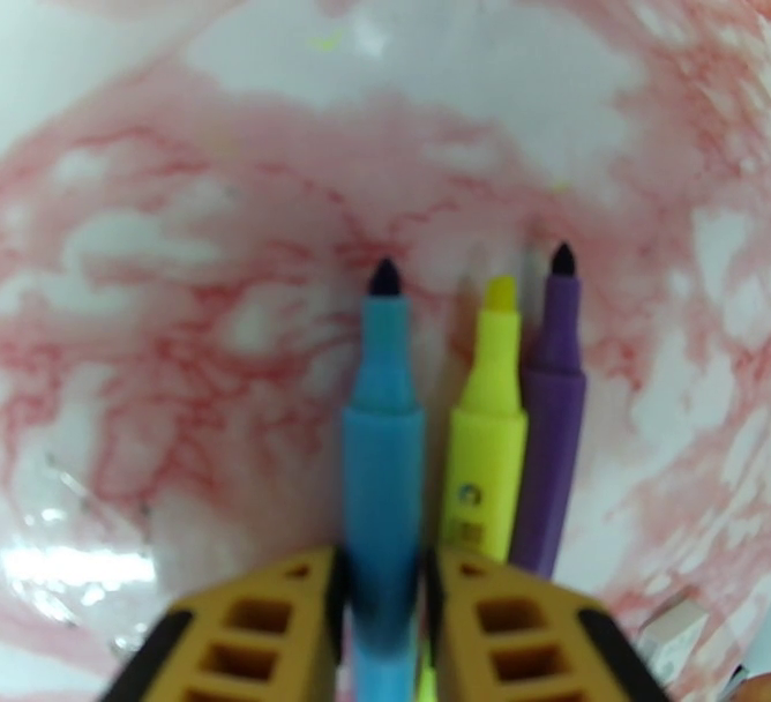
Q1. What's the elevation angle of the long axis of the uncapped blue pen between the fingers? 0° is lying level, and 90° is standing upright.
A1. 4°

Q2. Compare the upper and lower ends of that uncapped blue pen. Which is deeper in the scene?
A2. lower

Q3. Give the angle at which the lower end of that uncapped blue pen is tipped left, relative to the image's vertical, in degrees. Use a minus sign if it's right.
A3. 0

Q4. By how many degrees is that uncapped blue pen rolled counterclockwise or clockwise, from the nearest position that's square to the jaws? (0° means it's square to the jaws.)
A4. 1° clockwise

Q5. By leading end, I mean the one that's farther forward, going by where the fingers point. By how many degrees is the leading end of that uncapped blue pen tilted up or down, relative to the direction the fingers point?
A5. 67° up

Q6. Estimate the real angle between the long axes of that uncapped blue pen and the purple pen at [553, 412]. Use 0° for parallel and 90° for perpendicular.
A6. 4°

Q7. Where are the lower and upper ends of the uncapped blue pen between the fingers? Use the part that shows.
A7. [382, 701] and [384, 260]

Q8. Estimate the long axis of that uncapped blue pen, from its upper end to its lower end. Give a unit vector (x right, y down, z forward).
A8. x=-0.01, y=0.99, z=0.11

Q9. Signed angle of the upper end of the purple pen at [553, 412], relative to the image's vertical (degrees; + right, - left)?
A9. 5

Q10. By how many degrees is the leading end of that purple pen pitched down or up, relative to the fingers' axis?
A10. 63° up

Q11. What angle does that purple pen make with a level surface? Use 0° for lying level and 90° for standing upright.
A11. 6°

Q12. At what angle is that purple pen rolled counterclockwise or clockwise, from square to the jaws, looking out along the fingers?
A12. 4° clockwise

